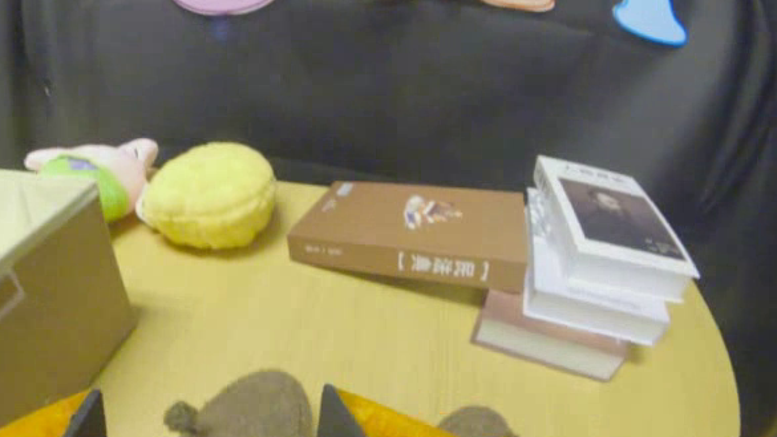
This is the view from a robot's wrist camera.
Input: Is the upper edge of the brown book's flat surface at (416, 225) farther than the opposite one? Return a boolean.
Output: true
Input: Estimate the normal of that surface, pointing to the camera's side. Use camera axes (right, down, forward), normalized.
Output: x=-0.03, y=-0.88, z=-0.47
